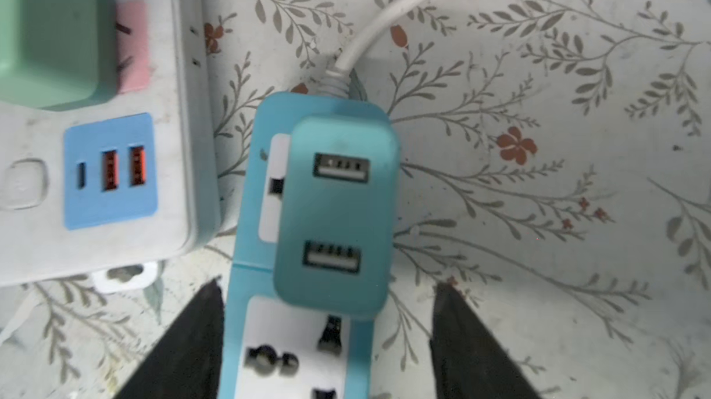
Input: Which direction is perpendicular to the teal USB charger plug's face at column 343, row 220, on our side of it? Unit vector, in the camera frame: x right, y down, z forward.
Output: x=0.00, y=0.08, z=-1.00
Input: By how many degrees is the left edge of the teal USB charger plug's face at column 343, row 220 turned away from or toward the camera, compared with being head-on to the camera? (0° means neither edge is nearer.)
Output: 2 degrees away from the camera
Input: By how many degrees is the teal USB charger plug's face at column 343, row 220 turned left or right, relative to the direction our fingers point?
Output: 5 degrees left
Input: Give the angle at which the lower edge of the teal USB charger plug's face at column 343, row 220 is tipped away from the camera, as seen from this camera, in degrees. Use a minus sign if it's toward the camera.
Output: 7
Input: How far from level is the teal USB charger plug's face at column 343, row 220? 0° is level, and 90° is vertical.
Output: 1 degree
